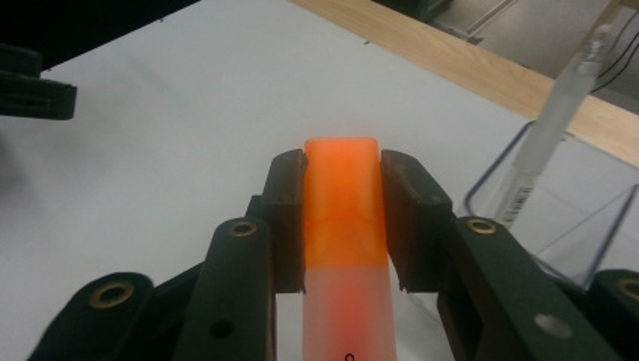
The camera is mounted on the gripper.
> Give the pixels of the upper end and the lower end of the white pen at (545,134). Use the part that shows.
(606,26) and (497,222)
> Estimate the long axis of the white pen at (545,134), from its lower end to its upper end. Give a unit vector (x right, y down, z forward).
[0.17, -0.85, -0.50]
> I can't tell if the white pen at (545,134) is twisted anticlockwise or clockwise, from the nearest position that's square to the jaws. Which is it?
clockwise
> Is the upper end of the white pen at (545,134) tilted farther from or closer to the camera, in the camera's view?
closer to the camera
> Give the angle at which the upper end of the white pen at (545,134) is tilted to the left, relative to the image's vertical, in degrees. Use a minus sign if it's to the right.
-29
